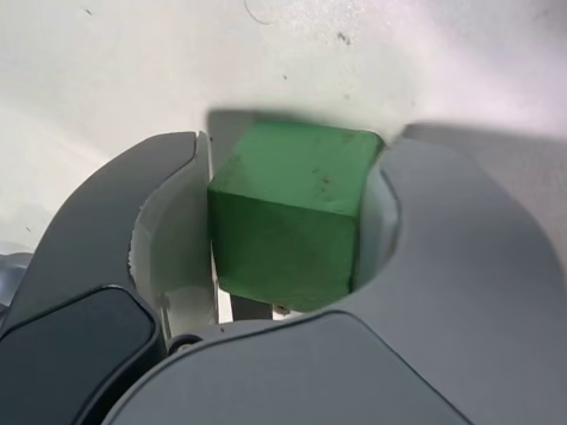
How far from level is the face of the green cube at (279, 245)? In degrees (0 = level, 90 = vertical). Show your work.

Normal (right, down, forward): (-0.26, 0.43, -0.86)
Up: (-0.29, 0.61, -0.74)
Result: 13°

